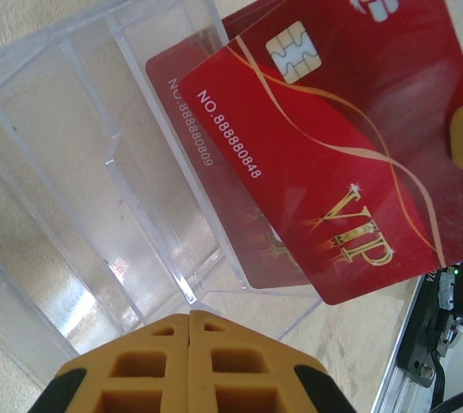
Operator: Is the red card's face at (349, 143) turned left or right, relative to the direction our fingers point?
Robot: left
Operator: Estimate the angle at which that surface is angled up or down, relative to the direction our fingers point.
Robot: 7° down
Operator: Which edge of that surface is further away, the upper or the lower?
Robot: the lower edge
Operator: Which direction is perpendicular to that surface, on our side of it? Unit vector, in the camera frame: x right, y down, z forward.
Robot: x=-0.17, y=0.53, z=-0.83
